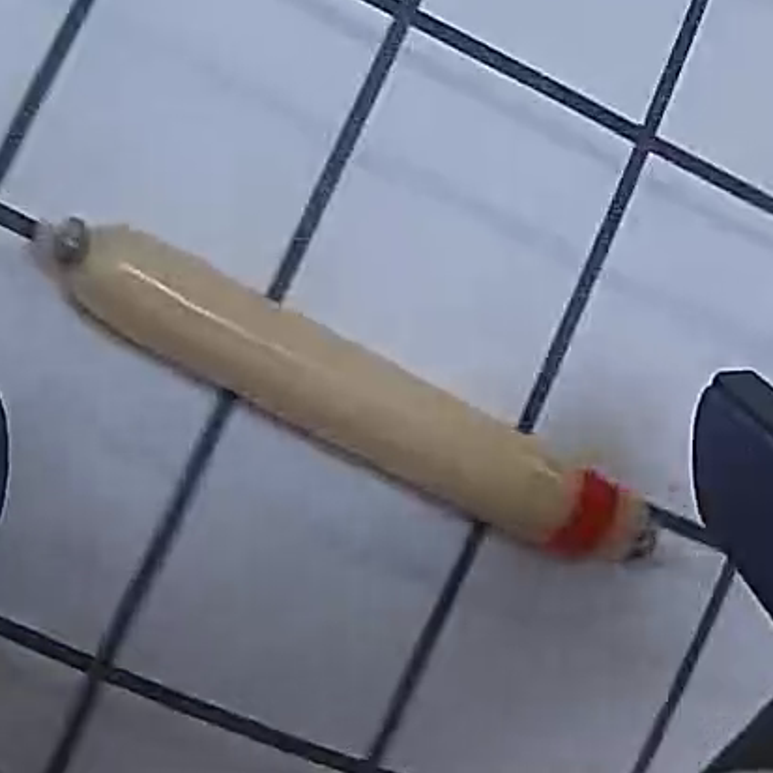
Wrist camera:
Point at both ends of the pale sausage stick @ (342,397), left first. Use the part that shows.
(41,229) and (647,554)

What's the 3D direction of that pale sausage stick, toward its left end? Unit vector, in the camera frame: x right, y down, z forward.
[-0.85, -0.46, -0.26]

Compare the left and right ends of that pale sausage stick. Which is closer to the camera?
left

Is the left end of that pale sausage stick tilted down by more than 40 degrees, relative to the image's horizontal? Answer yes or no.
no

